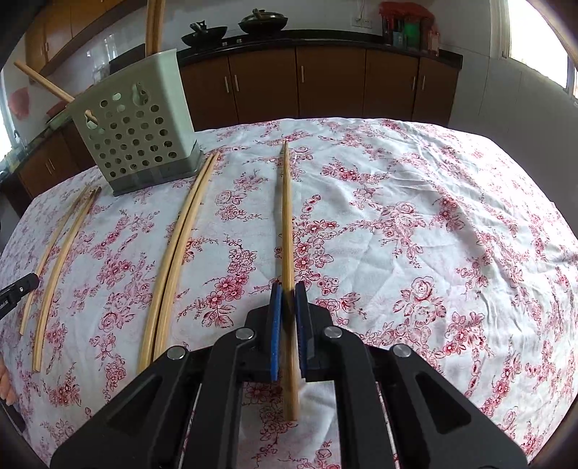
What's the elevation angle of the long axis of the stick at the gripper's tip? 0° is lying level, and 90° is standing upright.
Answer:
0 degrees.
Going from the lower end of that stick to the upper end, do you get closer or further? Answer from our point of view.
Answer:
Further.
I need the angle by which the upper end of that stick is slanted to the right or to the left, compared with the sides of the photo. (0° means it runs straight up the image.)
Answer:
1 degree left.
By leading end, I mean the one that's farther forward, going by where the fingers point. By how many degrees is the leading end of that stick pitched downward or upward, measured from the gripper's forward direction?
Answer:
35 degrees up.
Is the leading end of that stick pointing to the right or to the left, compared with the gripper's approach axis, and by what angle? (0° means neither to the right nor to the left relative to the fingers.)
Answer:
1 degree left.
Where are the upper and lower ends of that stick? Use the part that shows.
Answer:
(286, 140) and (291, 420)
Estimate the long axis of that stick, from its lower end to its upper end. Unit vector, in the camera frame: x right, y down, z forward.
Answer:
[-0.02, -0.76, 0.65]
